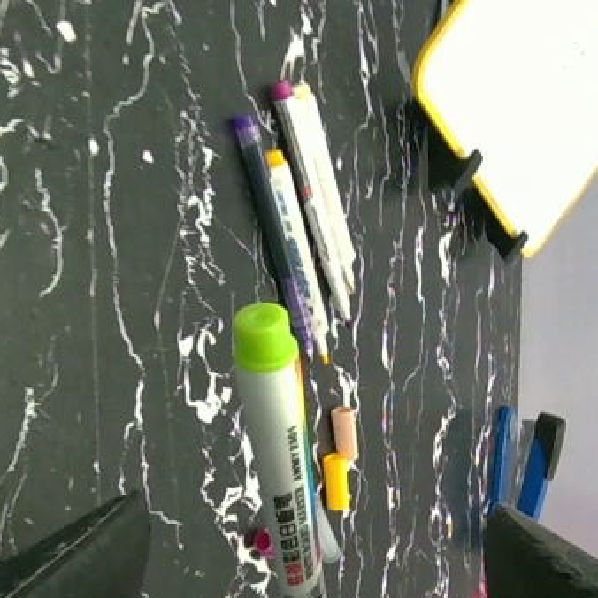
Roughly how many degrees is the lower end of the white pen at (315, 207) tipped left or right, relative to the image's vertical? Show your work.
Ends: lower (347, 321); upper (279, 82)
Result: 16 deg right
